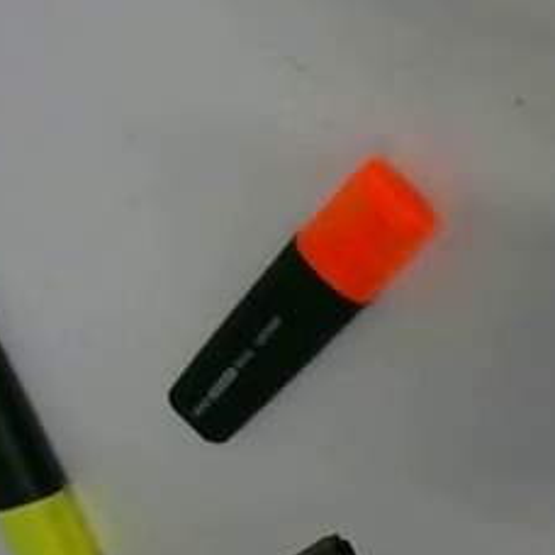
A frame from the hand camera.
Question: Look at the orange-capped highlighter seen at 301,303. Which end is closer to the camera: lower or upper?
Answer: upper

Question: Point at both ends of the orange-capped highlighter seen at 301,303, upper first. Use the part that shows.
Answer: 412,187 and 187,424

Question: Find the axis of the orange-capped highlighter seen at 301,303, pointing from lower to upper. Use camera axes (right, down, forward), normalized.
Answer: x=0.57, y=-0.64, z=-0.52

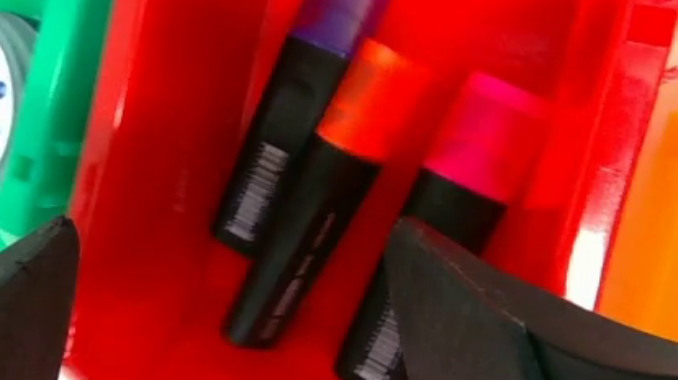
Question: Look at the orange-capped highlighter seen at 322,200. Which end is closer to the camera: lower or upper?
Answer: upper

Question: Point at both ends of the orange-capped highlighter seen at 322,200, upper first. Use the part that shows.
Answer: 400,54 and 242,348

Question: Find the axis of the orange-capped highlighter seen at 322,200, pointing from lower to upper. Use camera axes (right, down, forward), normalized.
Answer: x=0.47, y=-0.87, z=-0.16

